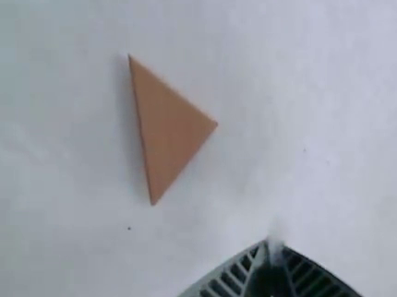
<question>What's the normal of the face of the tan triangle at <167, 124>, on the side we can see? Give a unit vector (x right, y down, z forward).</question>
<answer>(-0.07, 0.02, -1.00)</answer>
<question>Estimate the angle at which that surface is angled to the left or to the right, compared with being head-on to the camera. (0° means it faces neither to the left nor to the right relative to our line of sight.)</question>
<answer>8 degrees to the left</answer>
